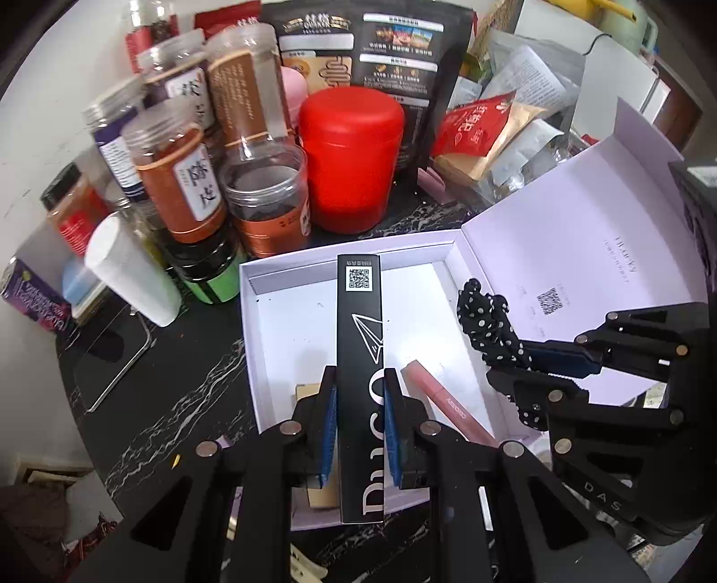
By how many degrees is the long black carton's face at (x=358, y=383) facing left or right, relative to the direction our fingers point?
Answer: right by 2°
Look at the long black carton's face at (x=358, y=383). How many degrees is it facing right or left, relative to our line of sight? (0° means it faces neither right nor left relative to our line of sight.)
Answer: right by 3°
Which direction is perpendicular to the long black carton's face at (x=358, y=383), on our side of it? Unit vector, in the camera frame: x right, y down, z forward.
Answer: (0.05, -0.26, -0.97)
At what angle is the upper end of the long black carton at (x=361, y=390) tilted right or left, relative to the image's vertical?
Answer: left by 1°
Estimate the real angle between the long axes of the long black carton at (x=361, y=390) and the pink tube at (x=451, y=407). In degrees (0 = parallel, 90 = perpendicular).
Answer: 49°
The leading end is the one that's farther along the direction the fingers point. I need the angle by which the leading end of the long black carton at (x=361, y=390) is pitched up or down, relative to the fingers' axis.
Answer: up by 62°
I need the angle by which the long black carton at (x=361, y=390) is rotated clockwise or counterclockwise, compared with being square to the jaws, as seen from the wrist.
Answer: counterclockwise by 1°
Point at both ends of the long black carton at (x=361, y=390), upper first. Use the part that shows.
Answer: (x=359, y=254) and (x=362, y=524)
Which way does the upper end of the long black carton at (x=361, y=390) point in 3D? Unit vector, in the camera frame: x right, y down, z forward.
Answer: (-0.01, -0.97, 0.25)
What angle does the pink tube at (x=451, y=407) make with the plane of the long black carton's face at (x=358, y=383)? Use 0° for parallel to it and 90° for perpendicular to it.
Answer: 34°
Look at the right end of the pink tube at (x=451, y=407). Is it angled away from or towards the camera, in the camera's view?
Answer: towards
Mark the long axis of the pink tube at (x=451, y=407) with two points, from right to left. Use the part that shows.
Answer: (x=494, y=450) and (x=407, y=364)
